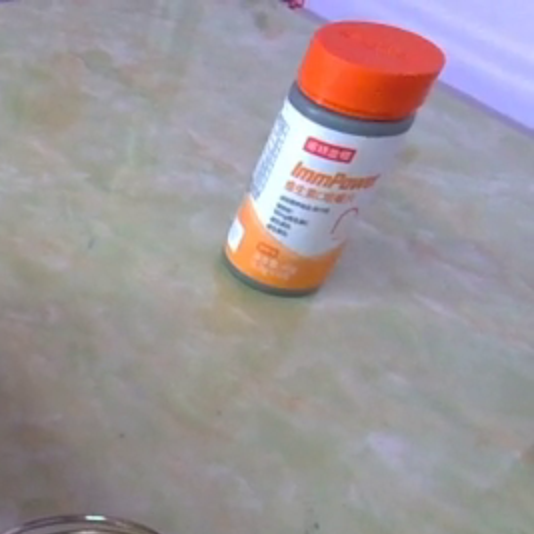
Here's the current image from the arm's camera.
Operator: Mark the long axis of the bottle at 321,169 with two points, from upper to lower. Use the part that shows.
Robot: 389,26 and 263,290
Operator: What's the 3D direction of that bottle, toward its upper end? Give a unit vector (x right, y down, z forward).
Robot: [0.32, -0.81, -0.50]
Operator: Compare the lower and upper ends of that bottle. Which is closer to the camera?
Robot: upper
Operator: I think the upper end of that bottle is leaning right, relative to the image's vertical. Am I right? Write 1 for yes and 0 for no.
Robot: 1
